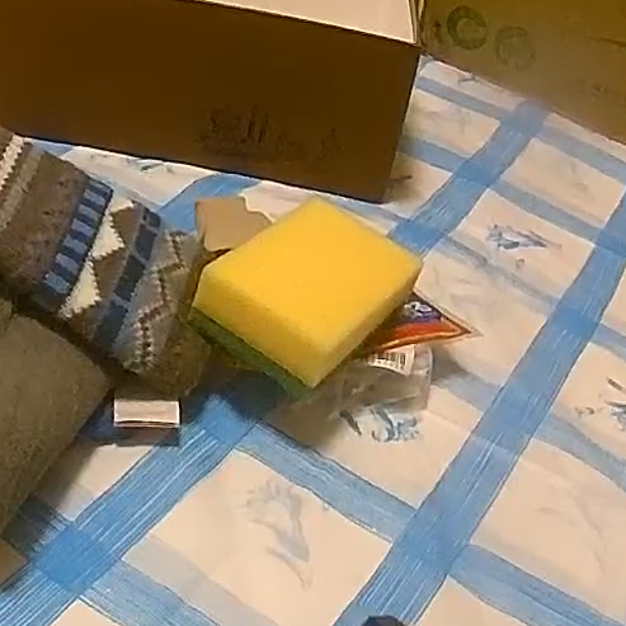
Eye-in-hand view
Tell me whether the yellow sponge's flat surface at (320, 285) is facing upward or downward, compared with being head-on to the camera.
Upward

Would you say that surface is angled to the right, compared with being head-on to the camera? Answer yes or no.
Yes

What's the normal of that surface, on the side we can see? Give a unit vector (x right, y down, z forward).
(0.34, -0.72, -0.60)

